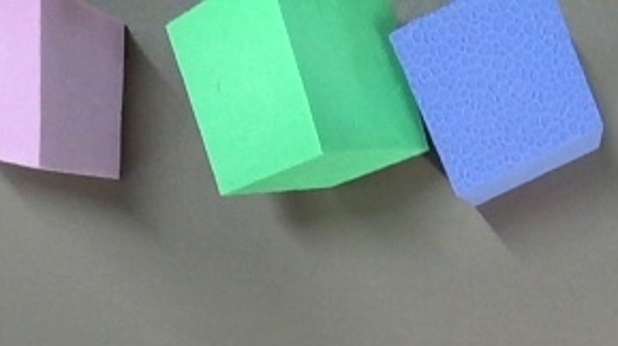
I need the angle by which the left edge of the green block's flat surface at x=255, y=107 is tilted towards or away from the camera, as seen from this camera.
47 degrees away

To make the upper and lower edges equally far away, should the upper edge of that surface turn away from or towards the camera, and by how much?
turn it 3 degrees away from the camera

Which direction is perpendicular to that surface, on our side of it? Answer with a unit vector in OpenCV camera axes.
(-0.70, 0.07, -0.71)

